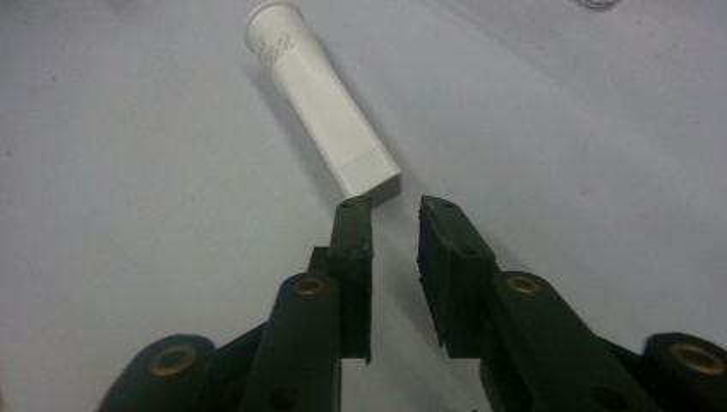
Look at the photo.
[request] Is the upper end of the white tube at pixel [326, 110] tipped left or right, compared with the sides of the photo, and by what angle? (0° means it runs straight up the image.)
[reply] left by 33°
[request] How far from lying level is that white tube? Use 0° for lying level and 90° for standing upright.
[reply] 9°
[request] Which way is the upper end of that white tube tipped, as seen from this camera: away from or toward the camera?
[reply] away
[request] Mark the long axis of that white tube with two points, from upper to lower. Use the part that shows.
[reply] [259, 6] and [385, 200]
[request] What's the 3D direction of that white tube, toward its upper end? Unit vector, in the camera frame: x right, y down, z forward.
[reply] x=-0.52, y=-0.83, z=0.22
